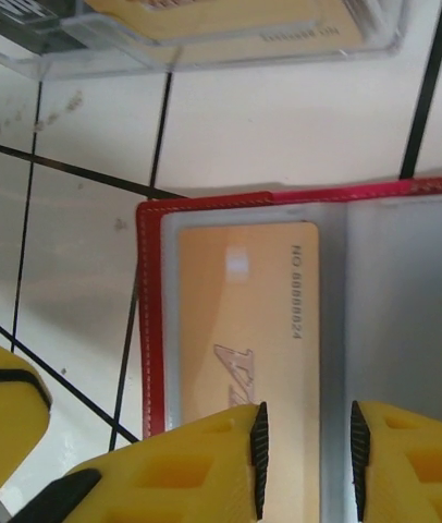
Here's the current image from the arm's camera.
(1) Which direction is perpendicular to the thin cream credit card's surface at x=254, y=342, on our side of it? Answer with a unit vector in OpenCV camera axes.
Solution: [-0.71, 0.01, -0.70]
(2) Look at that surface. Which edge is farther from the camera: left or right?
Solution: The left edge.
